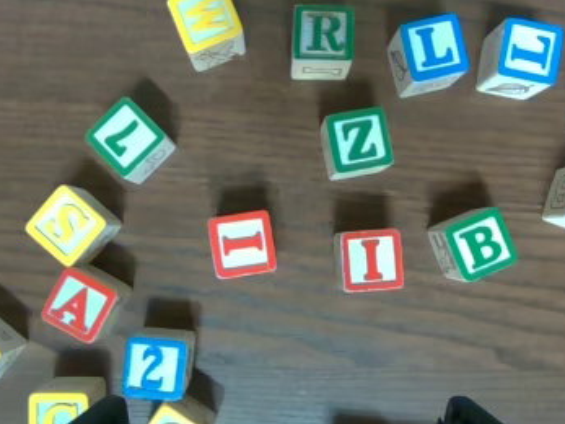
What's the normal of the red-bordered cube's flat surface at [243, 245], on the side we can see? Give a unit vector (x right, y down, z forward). x=0.01, y=-0.04, z=-1.00
